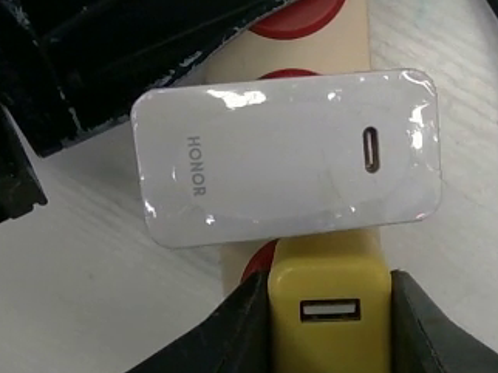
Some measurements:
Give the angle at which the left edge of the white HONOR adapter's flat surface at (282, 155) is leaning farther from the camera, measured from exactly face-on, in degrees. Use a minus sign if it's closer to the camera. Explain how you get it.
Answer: Normal (right, down, forward): x=-0.08, y=0.14, z=-0.99
Result: 2
